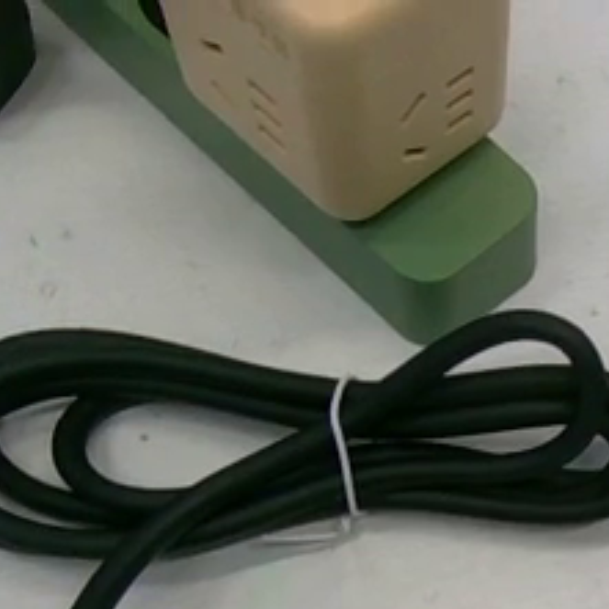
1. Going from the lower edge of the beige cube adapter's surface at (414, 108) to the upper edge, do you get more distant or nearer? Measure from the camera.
Nearer.
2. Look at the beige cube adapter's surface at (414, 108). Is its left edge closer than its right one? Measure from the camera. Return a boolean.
True
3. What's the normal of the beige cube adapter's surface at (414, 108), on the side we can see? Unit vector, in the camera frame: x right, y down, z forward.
x=0.61, y=0.62, z=-0.49
